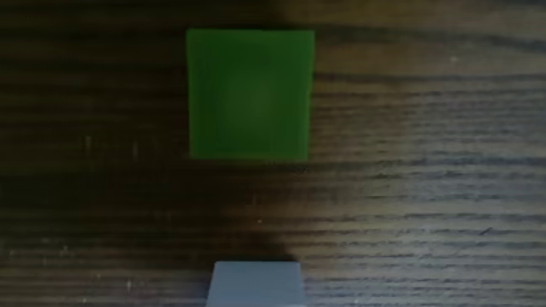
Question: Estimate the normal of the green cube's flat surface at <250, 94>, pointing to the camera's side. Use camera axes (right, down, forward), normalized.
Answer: [0.05, 0.21, -0.98]

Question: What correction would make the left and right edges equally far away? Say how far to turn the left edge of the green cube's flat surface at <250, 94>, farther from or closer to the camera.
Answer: 0 degrees

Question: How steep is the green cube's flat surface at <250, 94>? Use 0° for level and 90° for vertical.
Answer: 1 degree

